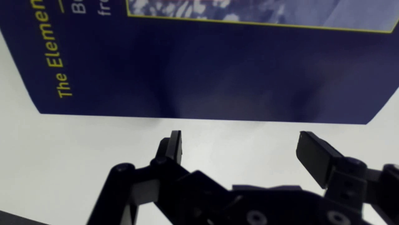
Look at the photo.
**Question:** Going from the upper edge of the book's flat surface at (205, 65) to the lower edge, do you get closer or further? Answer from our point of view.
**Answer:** further

